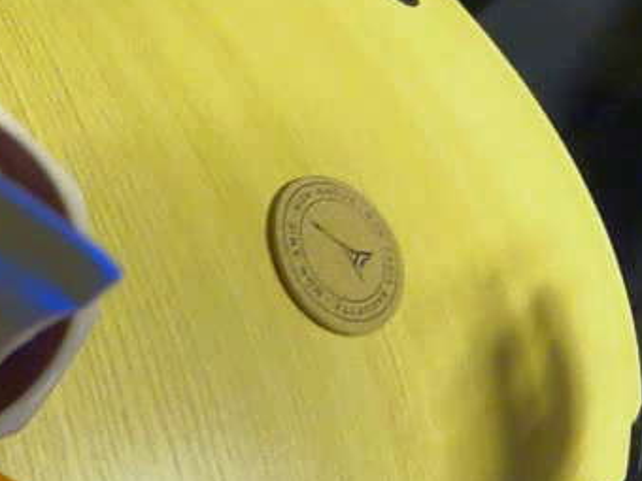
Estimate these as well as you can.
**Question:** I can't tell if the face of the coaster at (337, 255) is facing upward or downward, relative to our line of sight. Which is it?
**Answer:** upward

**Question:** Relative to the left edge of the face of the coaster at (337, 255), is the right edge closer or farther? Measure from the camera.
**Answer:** farther

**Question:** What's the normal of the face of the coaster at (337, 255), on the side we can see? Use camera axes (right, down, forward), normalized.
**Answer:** (0.66, -0.36, -0.66)

